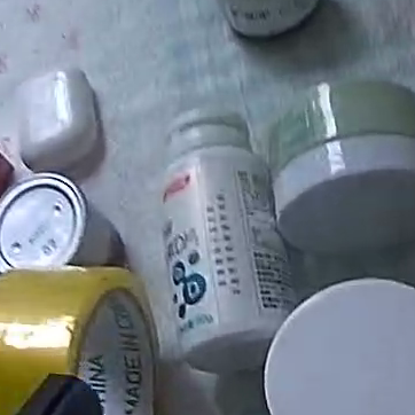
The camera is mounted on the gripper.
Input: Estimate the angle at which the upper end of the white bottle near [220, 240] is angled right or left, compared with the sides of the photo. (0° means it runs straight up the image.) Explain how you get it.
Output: Ends: upper [209, 108]; lower [235, 371]
Result: 6 degrees left
